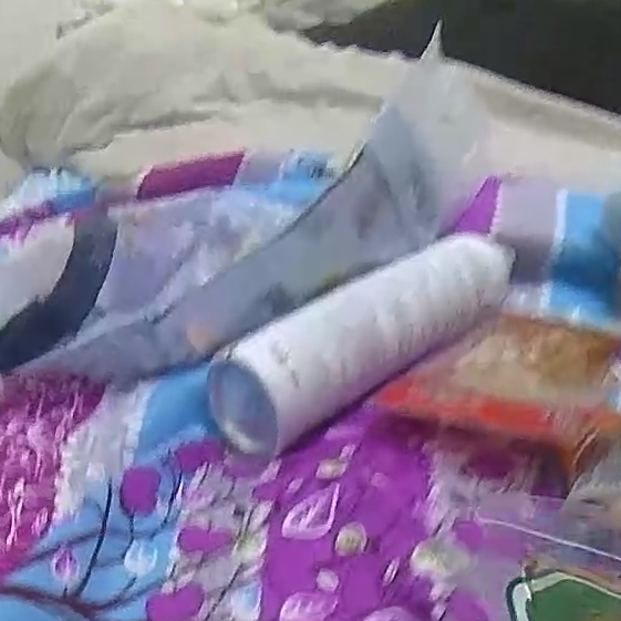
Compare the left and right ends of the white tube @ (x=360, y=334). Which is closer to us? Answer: left
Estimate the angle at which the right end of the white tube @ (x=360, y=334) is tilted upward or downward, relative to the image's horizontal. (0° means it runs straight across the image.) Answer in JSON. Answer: {"direction": "up", "degrees": 31}
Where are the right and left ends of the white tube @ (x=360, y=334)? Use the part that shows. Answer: (x=510, y=253) and (x=218, y=427)
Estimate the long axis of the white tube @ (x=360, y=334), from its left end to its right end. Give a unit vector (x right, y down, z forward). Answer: [0.69, -0.35, 0.63]
